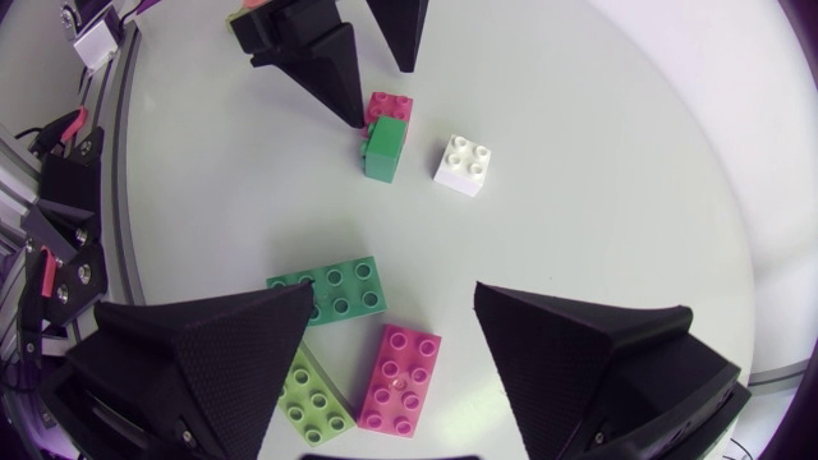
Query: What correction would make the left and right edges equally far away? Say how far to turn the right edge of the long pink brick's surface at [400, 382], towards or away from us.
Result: Turn it 8 deg towards us
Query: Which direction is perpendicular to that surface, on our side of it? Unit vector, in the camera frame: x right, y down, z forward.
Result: x=0.15, y=-0.29, z=-0.94
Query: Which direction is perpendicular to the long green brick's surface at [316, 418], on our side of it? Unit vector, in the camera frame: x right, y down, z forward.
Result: x=0.21, y=-0.33, z=-0.92
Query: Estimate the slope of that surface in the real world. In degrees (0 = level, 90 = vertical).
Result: 4 deg
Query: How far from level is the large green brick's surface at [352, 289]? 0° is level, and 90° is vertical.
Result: 2 deg
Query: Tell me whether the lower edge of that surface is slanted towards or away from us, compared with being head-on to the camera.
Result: Towards us
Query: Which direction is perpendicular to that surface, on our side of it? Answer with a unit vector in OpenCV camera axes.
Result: x=0.16, y=-0.35, z=-0.93
